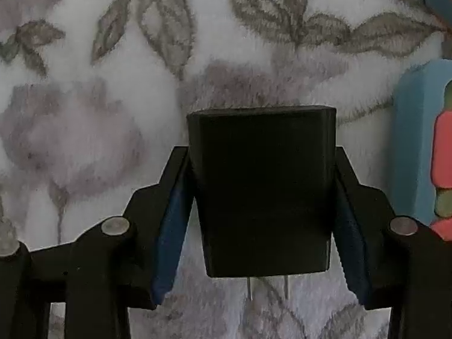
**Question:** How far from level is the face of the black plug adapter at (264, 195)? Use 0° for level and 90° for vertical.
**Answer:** 11°

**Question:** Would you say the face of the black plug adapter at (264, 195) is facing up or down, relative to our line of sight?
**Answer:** Down

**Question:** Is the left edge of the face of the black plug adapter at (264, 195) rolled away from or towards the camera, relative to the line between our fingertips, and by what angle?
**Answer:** 2° away

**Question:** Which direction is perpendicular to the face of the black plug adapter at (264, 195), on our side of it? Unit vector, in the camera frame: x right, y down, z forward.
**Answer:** [-0.09, 0.33, -0.94]

